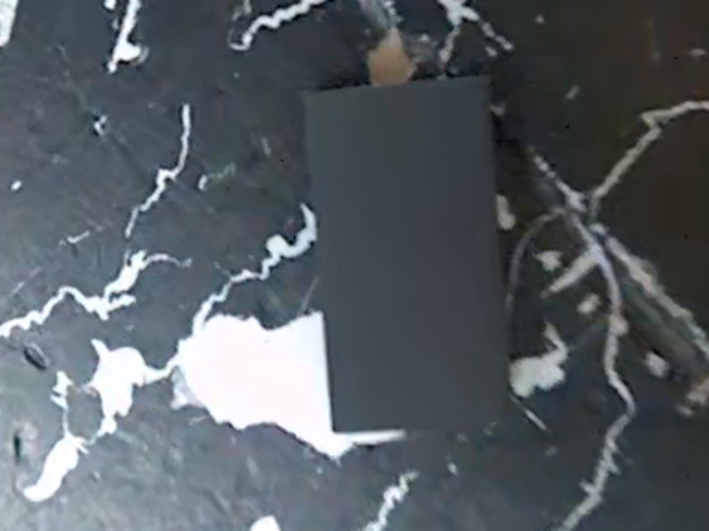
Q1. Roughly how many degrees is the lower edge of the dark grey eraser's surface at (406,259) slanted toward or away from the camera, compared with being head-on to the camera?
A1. away by 7°

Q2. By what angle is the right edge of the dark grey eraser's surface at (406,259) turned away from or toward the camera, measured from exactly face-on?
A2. 0°

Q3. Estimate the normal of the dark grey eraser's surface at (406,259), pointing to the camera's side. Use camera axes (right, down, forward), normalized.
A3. [-0.05, 0.13, -0.99]

